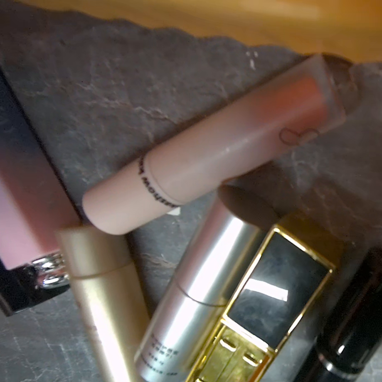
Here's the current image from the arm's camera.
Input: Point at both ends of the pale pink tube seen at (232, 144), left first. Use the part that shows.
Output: (88, 218) and (355, 80)
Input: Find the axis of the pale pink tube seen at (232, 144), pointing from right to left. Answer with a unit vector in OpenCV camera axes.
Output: [-0.75, 0.41, 0.52]
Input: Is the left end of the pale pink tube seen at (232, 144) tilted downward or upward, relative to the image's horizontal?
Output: down
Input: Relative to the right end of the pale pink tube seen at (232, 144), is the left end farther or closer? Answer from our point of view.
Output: farther
